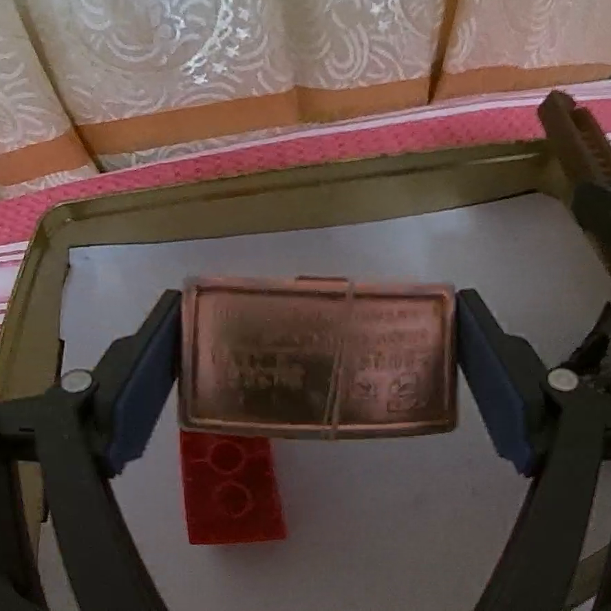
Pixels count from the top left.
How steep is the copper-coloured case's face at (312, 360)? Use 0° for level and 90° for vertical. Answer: 14 degrees
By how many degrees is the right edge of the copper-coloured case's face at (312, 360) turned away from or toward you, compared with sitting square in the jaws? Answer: away by 3 degrees
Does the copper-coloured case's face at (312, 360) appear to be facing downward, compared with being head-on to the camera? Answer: nope
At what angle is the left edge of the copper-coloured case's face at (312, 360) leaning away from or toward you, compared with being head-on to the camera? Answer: toward by 3 degrees
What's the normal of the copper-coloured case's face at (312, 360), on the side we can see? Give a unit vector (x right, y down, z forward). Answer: [0.04, -0.28, -0.96]
